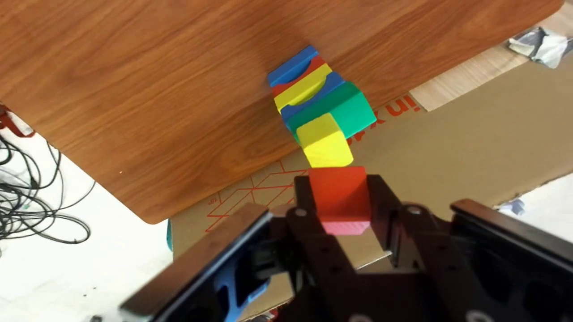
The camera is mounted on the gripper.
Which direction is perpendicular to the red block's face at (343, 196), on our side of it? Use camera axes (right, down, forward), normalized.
[0.02, -0.50, -0.87]

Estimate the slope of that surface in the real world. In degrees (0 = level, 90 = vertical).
66°

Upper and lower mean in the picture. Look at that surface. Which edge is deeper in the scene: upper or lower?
Upper

